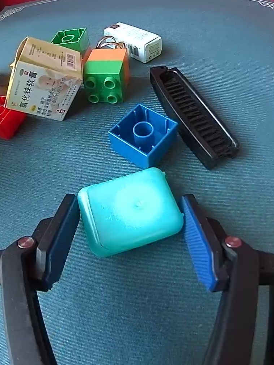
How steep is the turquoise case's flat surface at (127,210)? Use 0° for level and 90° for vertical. 6°
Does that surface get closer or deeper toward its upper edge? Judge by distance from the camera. deeper
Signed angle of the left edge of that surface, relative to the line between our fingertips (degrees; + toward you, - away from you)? -1
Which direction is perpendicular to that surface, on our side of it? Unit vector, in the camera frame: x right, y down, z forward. x=0.02, y=-0.40, z=-0.92
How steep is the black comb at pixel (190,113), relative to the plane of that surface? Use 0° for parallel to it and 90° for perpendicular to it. 4°
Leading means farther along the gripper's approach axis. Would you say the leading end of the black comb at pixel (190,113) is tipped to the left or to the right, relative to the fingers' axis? left
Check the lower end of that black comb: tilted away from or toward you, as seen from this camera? toward
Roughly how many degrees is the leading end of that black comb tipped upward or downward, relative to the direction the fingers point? up by 36°
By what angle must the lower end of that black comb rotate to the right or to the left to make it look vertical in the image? turn it left by 34°
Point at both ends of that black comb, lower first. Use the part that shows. (222,164) and (155,64)
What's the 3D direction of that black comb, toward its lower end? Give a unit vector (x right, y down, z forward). x=0.30, y=0.84, z=-0.45
